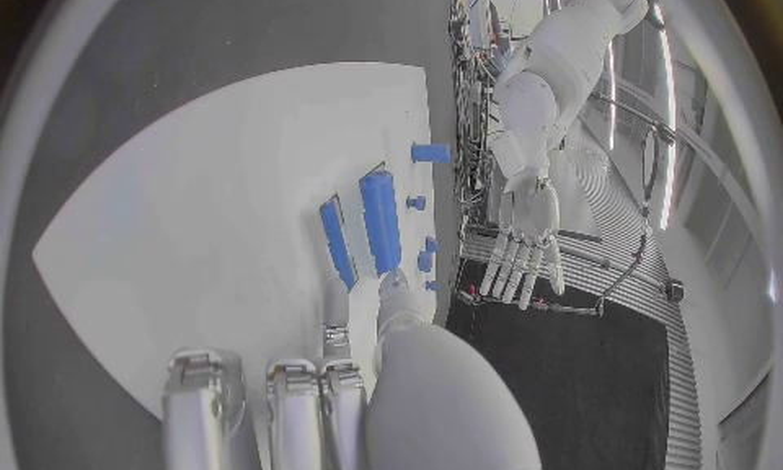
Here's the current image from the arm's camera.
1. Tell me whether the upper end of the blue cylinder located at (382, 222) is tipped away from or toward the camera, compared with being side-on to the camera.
Toward.
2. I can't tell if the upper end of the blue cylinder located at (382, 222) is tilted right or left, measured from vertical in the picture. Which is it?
Left.
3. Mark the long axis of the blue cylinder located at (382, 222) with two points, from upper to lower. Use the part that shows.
(374, 171) and (389, 272)
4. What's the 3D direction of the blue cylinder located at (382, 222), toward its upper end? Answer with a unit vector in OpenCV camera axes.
[-0.15, -0.91, -0.38]
